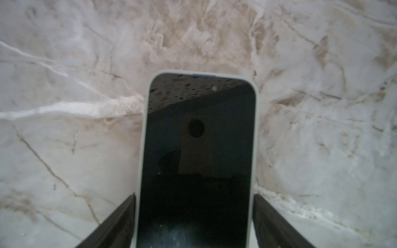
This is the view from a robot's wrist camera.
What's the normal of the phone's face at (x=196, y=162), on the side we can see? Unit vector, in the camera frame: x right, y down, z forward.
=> (0.05, -0.05, -1.00)
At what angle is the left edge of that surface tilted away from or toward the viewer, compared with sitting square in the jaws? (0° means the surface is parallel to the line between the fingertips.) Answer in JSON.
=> {"direction": "toward", "degrees": 1}
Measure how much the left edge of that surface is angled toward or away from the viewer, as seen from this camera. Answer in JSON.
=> {"direction": "toward", "degrees": 2}
